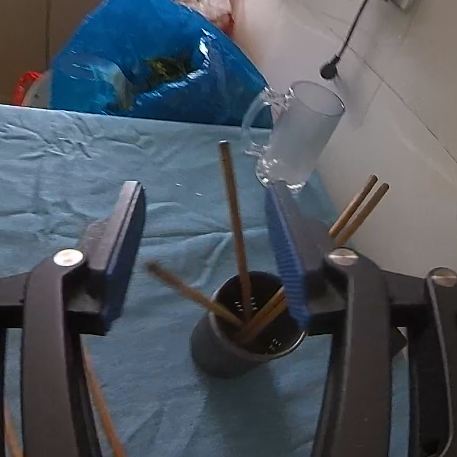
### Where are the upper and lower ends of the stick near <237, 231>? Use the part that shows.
<224, 140> and <250, 321>

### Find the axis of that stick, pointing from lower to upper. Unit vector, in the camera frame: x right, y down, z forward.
x=-0.14, y=-0.86, z=-0.49

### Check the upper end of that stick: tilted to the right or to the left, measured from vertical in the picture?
left

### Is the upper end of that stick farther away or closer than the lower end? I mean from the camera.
closer

